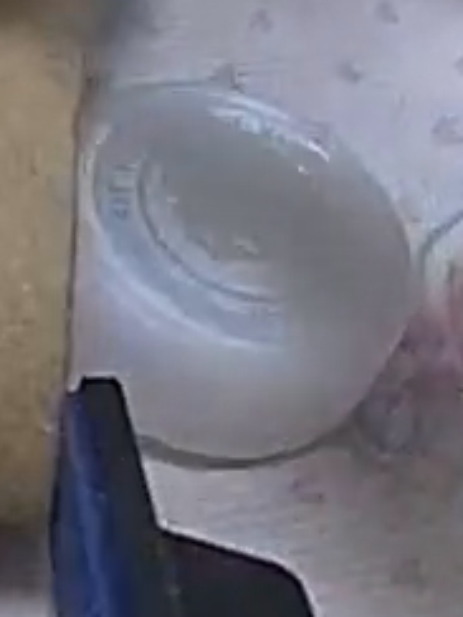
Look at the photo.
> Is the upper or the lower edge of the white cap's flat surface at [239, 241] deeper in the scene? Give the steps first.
Normal (right, down, forward): x=0.52, y=-0.40, z=-0.75
Result: Upper.
